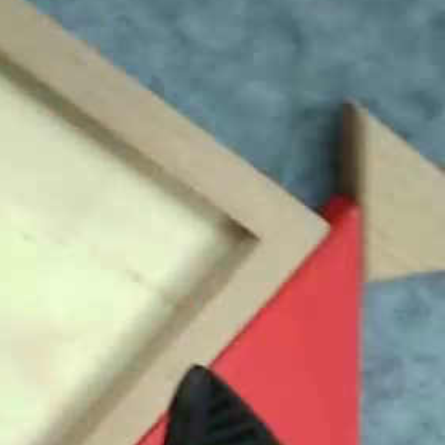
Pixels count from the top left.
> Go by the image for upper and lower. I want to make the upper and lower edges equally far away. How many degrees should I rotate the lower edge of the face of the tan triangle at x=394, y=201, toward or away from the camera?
Turn it toward the camera by 19°
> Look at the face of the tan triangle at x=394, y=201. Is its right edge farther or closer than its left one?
Farther
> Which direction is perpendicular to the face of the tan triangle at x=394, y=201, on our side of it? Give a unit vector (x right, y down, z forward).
(0.32, 0.31, -0.89)
